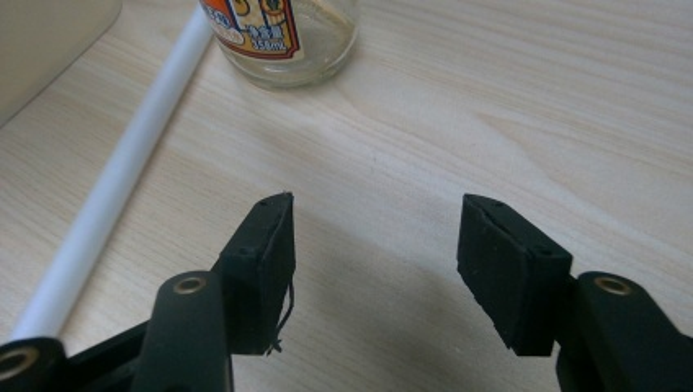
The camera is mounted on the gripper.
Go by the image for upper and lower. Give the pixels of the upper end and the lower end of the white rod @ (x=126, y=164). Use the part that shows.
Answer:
(x=208, y=15) and (x=28, y=341)
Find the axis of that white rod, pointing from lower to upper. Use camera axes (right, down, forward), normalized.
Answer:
(0.18, -0.88, 0.44)
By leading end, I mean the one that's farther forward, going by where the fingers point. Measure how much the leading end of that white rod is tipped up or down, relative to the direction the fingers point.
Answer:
Up by 45 degrees
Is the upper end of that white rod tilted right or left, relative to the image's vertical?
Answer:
Right
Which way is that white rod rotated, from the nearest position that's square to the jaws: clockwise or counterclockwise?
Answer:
Clockwise
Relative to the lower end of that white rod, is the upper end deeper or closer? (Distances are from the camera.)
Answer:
Deeper
